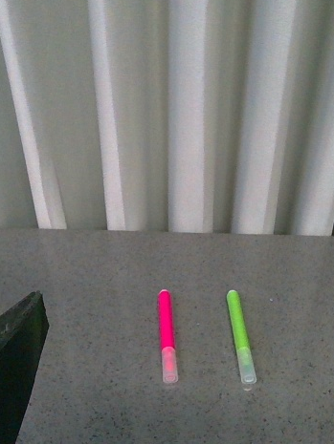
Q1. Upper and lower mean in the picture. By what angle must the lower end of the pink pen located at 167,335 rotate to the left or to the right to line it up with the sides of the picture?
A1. turn it 4 deg to the left

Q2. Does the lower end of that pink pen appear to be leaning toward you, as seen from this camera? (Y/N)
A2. Y

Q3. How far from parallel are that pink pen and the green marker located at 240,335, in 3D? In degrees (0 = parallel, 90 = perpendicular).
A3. 4 deg

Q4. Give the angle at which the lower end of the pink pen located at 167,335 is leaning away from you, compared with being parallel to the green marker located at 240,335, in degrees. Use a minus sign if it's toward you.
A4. 0

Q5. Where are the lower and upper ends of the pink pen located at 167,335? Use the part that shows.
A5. 170,383 and 163,289

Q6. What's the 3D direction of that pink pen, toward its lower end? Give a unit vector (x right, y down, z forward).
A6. (0.06, 0.52, -0.85)

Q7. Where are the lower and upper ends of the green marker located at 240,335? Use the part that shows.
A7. 250,384 and 231,290

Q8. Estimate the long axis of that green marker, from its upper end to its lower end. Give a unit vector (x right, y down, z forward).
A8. (-0.01, 0.52, -0.85)

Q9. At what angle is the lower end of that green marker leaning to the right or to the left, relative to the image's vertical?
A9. 11 deg to the right

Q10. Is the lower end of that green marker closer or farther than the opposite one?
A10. closer

